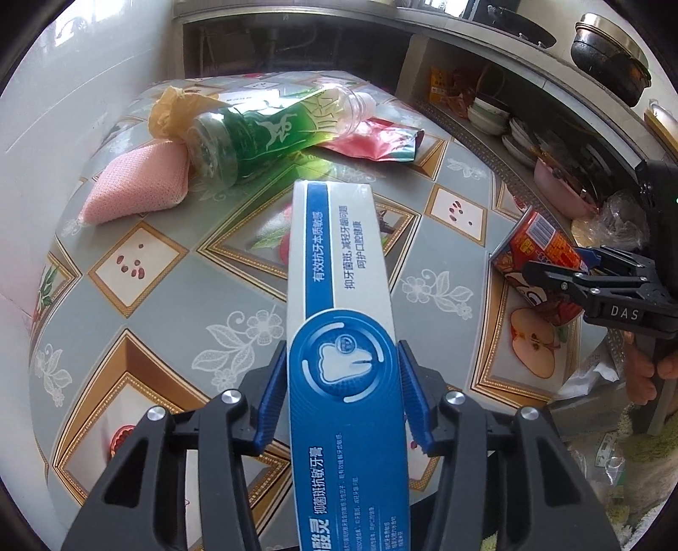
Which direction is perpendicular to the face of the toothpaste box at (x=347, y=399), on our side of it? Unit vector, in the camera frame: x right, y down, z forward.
[0.08, -0.53, -0.84]
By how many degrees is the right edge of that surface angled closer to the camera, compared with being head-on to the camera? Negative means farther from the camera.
-6
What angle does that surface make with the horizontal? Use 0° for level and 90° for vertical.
5 degrees.
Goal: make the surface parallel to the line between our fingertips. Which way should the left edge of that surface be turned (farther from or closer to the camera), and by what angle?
Turn it farther from the camera by 4 degrees.
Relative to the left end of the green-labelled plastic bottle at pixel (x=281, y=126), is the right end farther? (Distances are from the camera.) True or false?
True.
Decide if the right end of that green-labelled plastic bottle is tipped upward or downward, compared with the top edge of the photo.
Upward.
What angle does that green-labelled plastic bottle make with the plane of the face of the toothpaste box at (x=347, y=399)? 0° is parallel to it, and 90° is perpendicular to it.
3 degrees.
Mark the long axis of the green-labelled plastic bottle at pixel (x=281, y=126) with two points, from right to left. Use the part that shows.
(x=374, y=101) and (x=193, y=165)
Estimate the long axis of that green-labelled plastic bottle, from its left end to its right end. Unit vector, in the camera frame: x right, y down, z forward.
[0.65, -0.58, 0.49]
